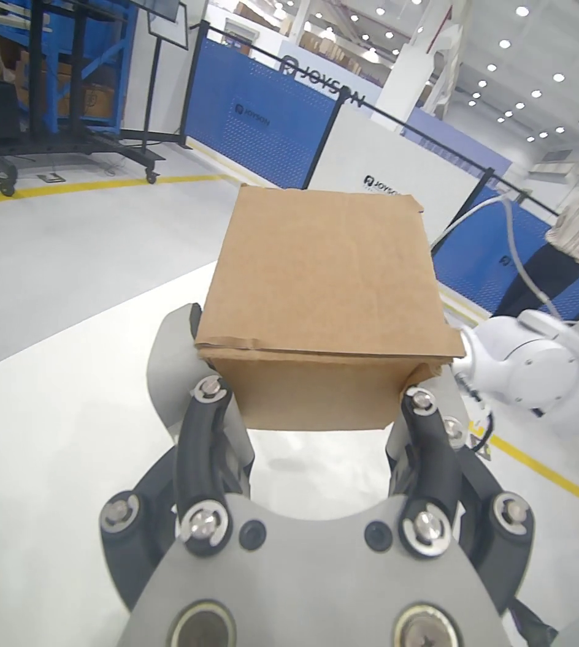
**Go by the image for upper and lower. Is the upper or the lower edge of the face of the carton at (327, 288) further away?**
upper

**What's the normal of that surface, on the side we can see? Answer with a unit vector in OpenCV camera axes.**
[-0.02, -0.53, -0.85]

